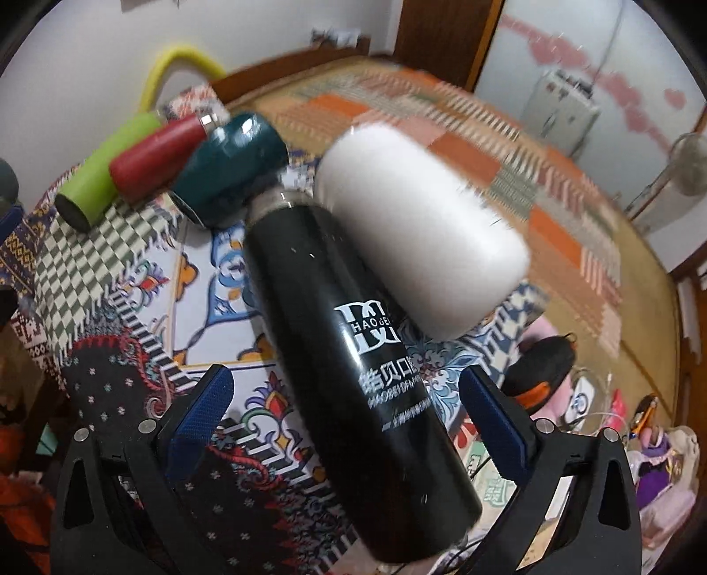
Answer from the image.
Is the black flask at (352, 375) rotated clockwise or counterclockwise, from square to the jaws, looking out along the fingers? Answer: Counterclockwise.
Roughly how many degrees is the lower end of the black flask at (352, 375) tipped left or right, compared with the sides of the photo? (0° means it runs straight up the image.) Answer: 25° right.
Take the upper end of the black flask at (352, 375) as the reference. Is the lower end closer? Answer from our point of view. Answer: Yes.
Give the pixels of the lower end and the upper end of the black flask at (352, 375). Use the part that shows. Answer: (439, 552) and (272, 189)
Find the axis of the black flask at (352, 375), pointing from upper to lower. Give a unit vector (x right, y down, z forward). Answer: (0.42, 0.83, -0.37)
